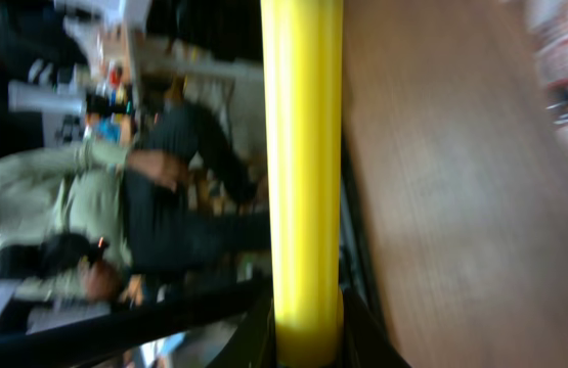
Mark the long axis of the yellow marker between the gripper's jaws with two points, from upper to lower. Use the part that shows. (x=301, y=0) and (x=307, y=366)
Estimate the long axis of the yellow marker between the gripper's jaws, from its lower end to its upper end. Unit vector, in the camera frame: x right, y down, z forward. x=-0.03, y=-0.98, z=-0.21
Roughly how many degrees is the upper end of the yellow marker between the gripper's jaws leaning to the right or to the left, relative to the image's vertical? 1 deg left.
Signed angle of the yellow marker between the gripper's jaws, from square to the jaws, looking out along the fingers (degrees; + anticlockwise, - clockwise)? 1
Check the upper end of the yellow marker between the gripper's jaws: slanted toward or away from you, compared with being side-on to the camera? Toward.
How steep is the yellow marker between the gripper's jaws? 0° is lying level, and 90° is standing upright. 6 deg.
